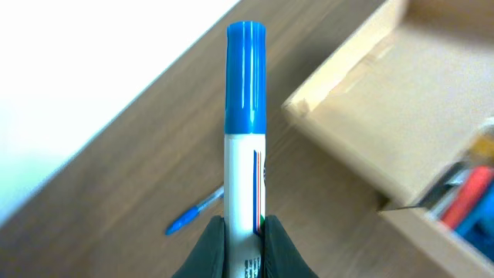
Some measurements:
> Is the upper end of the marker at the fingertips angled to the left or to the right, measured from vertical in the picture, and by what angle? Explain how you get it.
Ends: upper <245, 22>; lower <244, 277>
Result: 0 degrees
